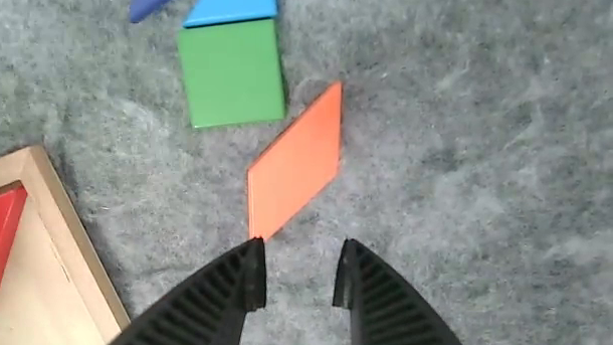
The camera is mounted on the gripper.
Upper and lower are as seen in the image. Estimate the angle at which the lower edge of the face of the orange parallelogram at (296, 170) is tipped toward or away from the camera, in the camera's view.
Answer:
Away by 16 degrees
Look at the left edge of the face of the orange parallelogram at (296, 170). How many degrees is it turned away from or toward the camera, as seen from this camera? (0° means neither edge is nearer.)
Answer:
Toward by 2 degrees
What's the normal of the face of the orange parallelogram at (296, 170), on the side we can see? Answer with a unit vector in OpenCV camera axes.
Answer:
x=0.06, y=0.27, z=-0.96
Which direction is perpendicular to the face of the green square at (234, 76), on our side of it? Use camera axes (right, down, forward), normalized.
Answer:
x=0.00, y=0.22, z=-0.98
